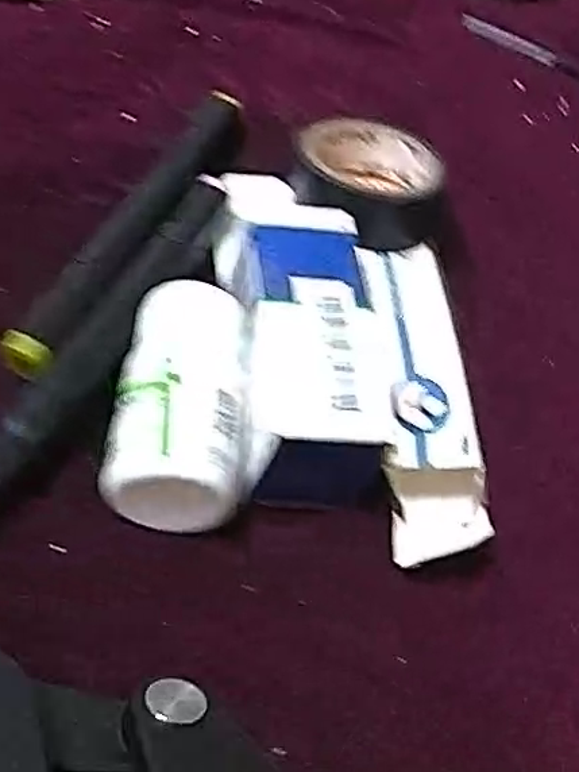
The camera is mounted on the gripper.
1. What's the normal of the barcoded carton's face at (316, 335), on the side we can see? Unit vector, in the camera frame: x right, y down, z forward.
[0.26, -0.56, -0.79]
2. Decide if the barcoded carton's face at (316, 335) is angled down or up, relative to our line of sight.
Up.
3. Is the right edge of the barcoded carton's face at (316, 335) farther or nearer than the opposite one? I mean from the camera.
Farther.
